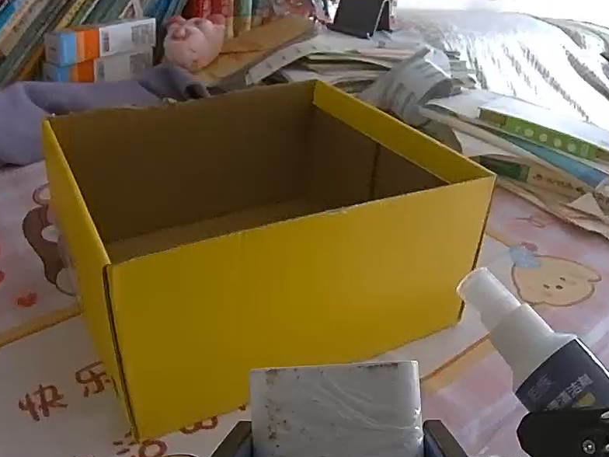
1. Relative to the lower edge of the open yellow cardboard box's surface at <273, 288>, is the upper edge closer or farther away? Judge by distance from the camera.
Closer.
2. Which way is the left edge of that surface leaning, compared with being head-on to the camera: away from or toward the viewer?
Toward.
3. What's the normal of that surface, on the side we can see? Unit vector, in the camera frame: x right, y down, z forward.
[0.50, 0.48, -0.72]
